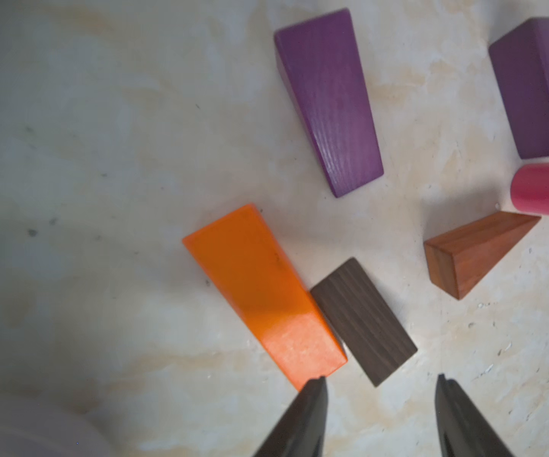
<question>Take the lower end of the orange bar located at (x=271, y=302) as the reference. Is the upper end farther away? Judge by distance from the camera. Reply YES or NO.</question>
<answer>NO</answer>
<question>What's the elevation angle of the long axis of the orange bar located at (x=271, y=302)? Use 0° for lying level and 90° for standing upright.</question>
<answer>0 deg</answer>
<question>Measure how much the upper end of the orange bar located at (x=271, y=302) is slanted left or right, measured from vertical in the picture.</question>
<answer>left by 32 deg</answer>
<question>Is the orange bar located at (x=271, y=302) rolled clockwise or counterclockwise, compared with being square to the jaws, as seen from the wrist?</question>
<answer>counterclockwise</answer>
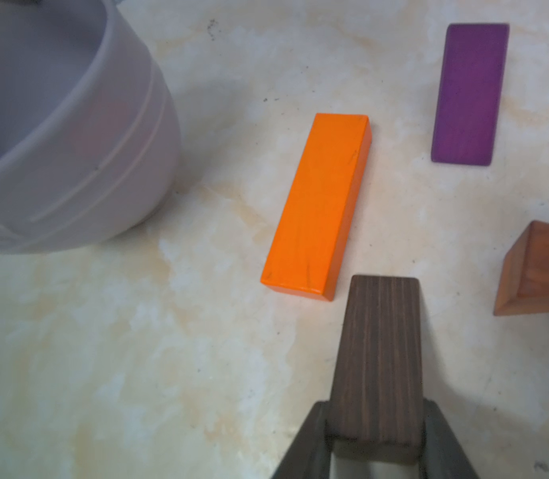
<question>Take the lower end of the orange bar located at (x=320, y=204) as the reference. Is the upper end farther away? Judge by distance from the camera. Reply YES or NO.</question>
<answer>YES</answer>
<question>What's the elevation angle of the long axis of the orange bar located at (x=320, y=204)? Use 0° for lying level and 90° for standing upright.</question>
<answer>1 deg</answer>
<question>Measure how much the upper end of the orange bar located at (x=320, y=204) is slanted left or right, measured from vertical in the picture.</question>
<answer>right by 16 deg</answer>
